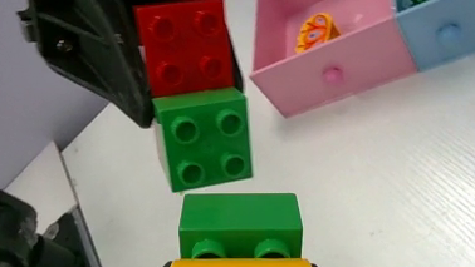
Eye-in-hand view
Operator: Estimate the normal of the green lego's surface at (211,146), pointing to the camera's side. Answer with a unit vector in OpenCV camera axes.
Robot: [0.21, 0.21, -0.95]
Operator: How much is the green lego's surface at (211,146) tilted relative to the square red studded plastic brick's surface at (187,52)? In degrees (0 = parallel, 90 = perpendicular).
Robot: 1°
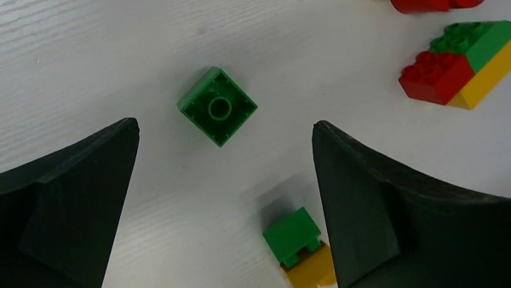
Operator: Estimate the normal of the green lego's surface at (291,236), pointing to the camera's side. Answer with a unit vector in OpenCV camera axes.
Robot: [-0.06, -0.41, -0.91]
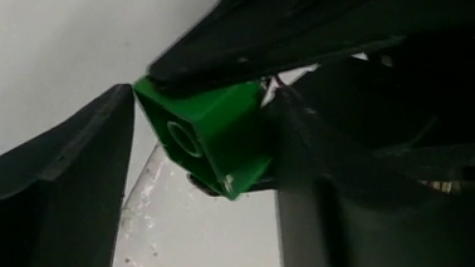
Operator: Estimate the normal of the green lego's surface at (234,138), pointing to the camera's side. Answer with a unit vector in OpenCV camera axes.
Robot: [0.66, 0.36, -0.66]
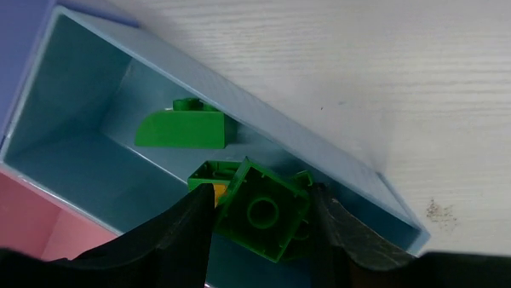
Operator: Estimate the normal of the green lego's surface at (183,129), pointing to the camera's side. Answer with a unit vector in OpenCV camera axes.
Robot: [-0.14, 0.19, -0.97]
